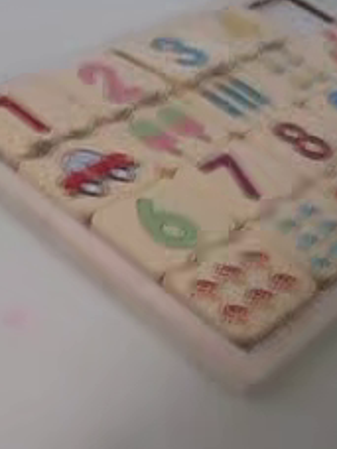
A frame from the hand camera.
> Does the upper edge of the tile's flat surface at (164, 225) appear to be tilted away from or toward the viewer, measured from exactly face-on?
Away.
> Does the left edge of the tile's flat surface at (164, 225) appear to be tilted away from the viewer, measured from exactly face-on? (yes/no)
No.
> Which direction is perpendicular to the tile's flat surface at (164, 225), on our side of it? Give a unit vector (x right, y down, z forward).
x=0.27, y=-0.74, z=-0.61
